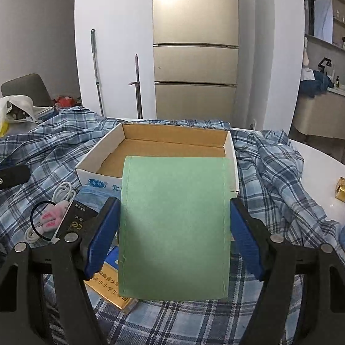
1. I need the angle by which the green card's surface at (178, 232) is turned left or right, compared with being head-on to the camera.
0 degrees
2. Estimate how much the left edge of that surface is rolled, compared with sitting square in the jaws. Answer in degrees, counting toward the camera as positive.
-2
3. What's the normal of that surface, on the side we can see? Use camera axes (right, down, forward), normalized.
[-0.02, -0.31, -0.95]
